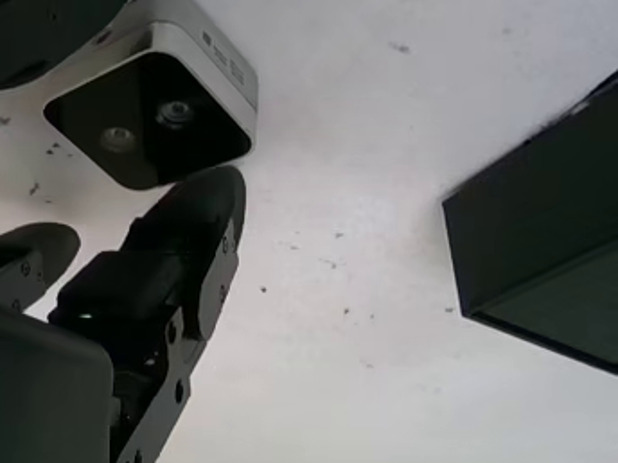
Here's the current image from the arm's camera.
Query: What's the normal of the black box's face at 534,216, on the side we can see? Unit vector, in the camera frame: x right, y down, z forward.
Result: x=-0.80, y=-0.34, z=-0.50
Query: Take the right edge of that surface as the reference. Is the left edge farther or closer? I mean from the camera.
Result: Farther.
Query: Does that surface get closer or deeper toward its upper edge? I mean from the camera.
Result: Deeper.
